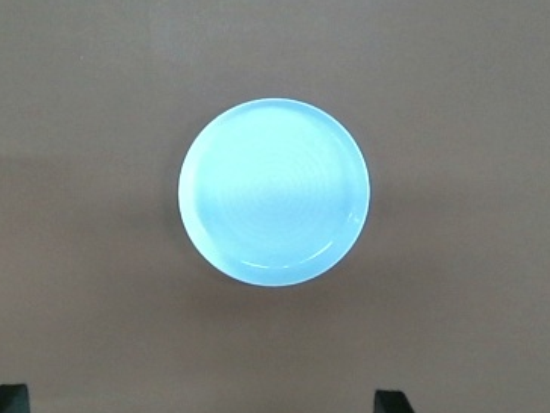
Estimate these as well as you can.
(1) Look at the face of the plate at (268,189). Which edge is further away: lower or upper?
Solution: Lower.
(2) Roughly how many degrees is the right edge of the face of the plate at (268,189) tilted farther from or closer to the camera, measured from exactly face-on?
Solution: 4 degrees farther.
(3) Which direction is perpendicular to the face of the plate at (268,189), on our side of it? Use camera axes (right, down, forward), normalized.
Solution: (0.07, 0.22, -0.97)
